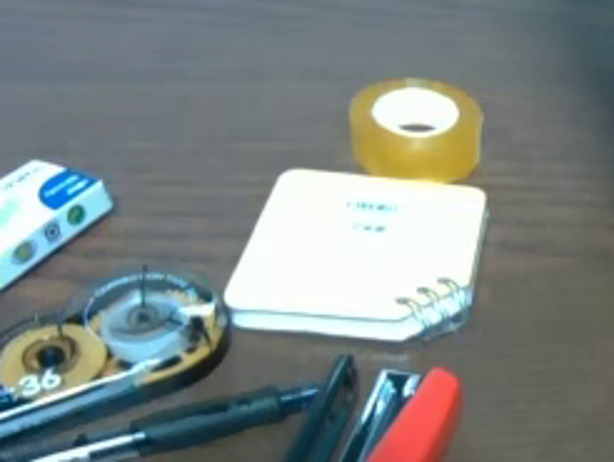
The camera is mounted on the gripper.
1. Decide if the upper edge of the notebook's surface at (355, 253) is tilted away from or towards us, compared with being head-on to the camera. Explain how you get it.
Normal (right, down, forward): [-0.12, -0.76, -0.63]
Result: away
